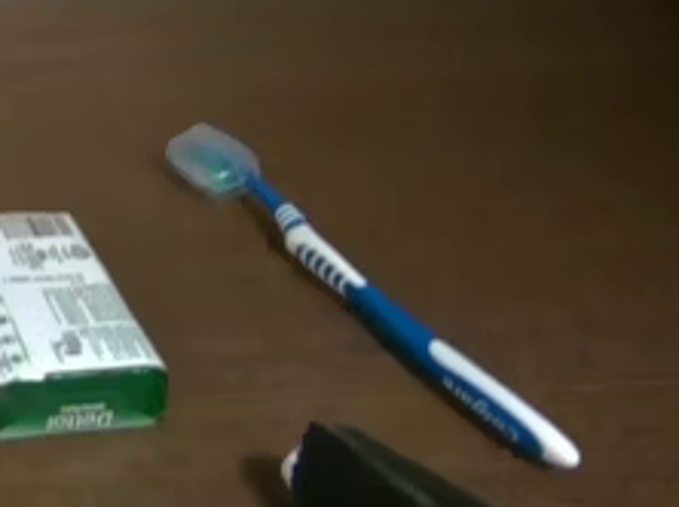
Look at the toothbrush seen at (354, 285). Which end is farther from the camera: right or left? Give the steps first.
Ends: right (565, 473); left (183, 131)
Axis, left to right (right, down, forward): x=0.57, y=0.56, z=-0.60
Result: The left end
